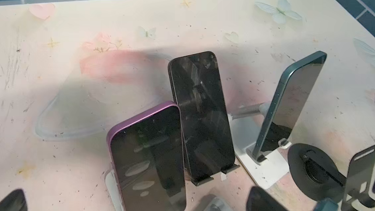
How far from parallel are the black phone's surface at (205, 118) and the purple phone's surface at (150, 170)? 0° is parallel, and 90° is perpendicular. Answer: 25 degrees
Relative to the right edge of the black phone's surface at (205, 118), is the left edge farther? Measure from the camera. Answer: no
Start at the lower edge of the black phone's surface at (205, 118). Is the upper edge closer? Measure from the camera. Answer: yes
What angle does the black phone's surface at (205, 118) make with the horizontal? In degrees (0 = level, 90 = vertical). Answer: 34 degrees
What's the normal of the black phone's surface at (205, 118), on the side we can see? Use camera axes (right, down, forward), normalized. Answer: [0.49, 0.09, -0.87]
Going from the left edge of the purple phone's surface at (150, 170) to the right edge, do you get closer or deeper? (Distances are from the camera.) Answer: deeper
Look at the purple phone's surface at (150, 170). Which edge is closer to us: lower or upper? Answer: upper
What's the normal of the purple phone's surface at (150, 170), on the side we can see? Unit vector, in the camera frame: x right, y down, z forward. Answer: [0.63, 0.44, -0.64]
